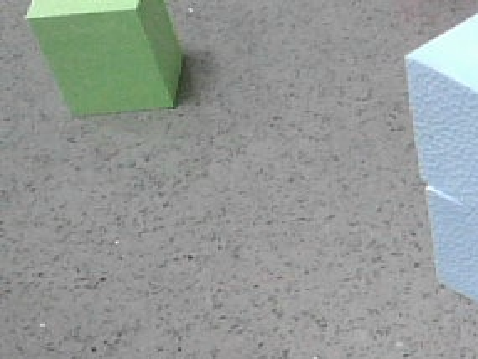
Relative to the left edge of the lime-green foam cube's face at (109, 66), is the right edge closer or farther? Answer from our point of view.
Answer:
closer
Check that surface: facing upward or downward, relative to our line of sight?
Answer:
down
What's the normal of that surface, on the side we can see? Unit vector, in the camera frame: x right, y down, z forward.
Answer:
(-0.08, 0.60, -0.79)
